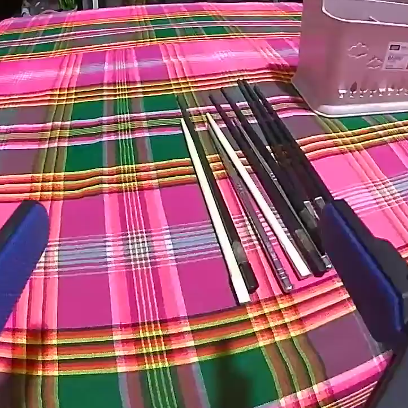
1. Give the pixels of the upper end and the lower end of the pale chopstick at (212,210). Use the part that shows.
(180,117) and (245,303)
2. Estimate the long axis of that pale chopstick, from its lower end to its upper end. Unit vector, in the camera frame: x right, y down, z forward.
[-0.24, -0.74, 0.63]
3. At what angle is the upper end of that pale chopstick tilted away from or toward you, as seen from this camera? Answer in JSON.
{"direction": "away", "degrees": 41}
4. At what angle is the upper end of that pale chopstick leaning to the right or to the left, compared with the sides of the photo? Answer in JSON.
{"direction": "left", "degrees": 19}
